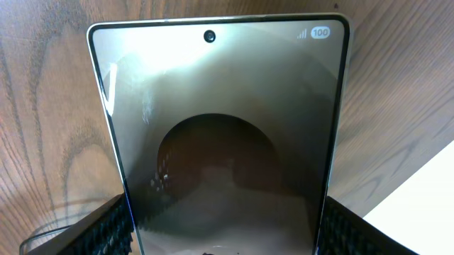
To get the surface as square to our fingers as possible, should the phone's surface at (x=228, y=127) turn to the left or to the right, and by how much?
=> turn it 2° right
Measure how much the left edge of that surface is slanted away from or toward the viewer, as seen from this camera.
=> 2° away
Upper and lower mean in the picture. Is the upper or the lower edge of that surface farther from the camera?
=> lower
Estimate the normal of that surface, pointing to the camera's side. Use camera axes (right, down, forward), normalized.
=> (-0.04, 0.39, -0.92)
